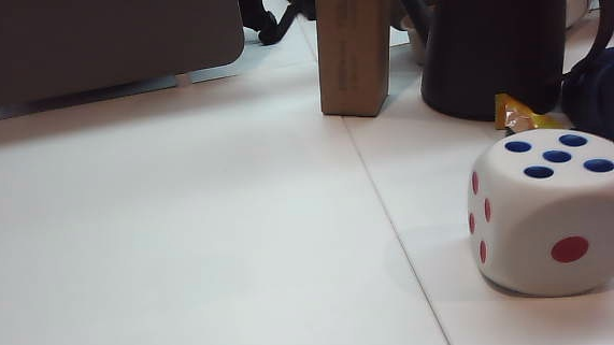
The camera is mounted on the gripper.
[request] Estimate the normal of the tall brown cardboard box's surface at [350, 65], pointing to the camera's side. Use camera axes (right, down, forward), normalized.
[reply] [-0.31, 0.49, -0.81]
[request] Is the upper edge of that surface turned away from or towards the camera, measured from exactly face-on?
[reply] towards the camera
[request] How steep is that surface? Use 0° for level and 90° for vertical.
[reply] 89°
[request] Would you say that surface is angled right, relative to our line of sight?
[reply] no
